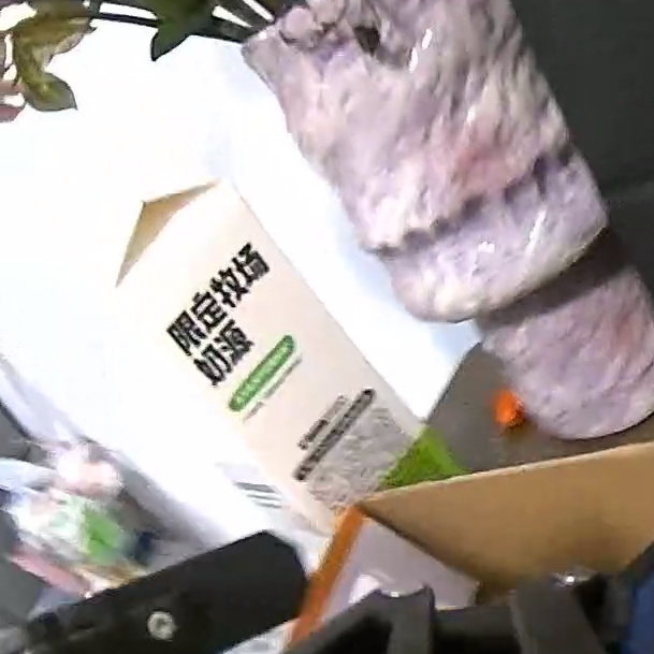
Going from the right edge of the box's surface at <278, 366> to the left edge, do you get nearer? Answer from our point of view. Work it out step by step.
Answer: Normal (right, down, forward): x=0.26, y=0.17, z=-0.95
Result: Yes
